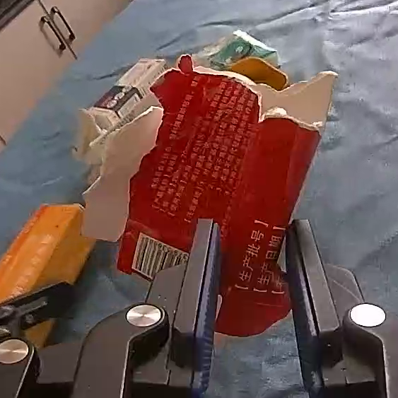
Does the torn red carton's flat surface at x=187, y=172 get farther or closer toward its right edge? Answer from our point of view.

closer

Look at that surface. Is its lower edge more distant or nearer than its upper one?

nearer

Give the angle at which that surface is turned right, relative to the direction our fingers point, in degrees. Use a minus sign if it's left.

-20

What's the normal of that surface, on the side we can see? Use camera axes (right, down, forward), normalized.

(-0.39, -0.16, -0.91)

